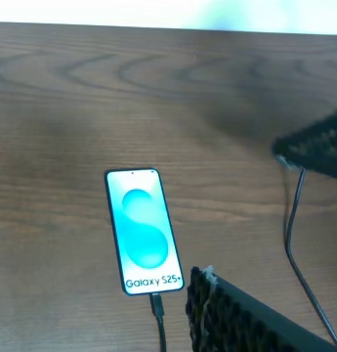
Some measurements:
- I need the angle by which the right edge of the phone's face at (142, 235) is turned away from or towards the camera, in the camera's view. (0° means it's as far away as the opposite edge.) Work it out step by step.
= Normal (right, down, forward): [0.37, -0.39, -0.84]
Result: away from the camera by 19 degrees
